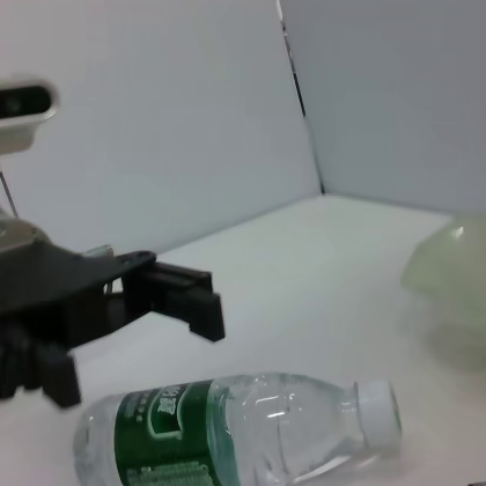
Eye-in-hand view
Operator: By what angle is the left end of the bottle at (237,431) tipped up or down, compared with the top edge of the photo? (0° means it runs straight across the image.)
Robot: Down by 4°
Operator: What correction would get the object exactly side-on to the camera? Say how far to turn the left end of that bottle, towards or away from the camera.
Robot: Turn it towards the camera by 7°
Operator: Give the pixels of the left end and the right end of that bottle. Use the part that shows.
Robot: (74,442) and (399,421)
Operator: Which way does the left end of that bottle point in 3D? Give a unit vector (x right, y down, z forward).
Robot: x=-0.99, y=0.09, z=0.09
